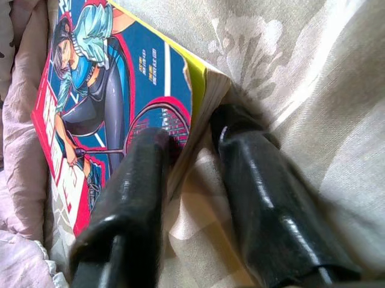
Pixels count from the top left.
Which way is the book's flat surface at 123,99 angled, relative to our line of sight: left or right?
Left
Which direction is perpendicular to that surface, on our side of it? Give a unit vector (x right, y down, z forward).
[-0.73, 0.02, -0.69]
